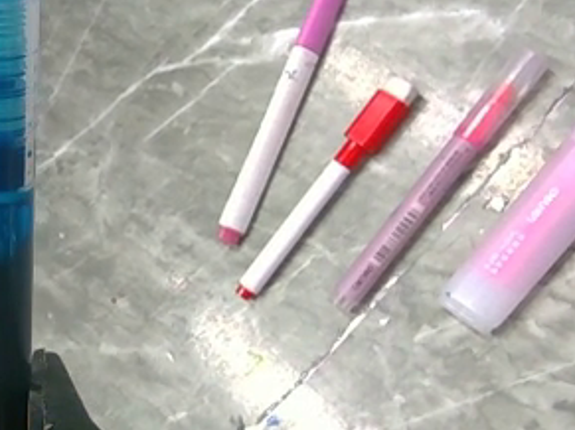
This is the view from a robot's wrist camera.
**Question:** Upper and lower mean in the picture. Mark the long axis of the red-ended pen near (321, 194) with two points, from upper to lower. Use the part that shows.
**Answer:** (409, 83) and (240, 295)

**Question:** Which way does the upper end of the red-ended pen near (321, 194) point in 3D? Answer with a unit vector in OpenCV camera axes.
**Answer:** x=0.60, y=-0.80, z=-0.11

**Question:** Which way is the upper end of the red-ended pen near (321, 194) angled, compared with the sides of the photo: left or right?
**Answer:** right

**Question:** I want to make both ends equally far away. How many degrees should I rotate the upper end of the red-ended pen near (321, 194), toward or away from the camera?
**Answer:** turn it away from the camera by 4°

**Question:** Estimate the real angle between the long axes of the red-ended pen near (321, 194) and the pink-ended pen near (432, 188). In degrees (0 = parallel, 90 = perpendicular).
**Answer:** 3°

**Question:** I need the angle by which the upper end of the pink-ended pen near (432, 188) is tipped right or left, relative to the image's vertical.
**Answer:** right by 38°

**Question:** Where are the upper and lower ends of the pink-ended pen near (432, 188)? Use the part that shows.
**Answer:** (537, 55) and (339, 306)

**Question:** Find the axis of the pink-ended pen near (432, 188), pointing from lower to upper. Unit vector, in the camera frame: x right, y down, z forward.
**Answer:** x=0.57, y=-0.82, z=-0.05

